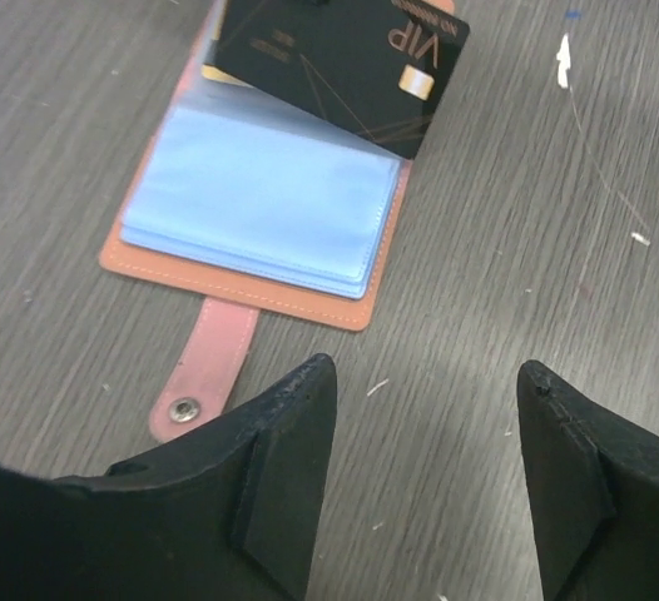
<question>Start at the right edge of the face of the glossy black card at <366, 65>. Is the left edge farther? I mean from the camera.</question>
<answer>yes</answer>
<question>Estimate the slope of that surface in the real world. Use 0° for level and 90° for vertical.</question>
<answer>37°</answer>
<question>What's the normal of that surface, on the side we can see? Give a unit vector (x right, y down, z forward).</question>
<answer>x=-0.27, y=0.35, z=-0.90</answer>
